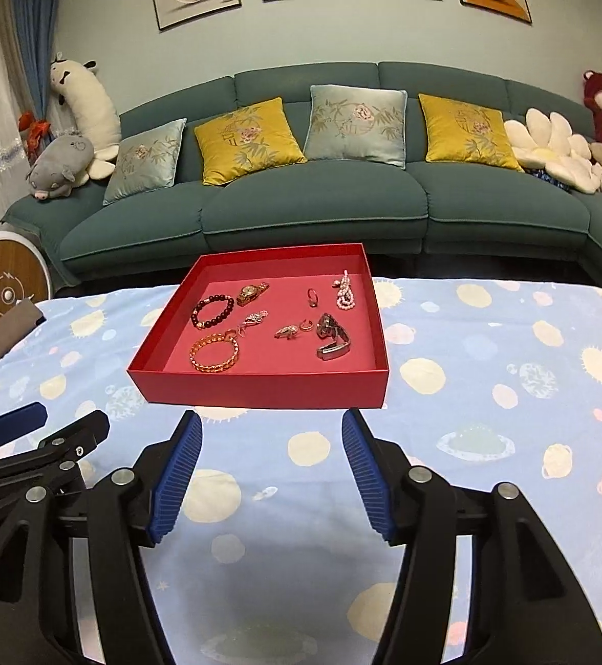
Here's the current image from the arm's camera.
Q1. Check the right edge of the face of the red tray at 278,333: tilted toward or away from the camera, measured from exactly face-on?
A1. toward

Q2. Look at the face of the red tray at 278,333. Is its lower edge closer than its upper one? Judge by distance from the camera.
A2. yes

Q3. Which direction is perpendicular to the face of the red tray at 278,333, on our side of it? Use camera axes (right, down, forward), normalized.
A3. (-0.09, -0.75, -0.65)

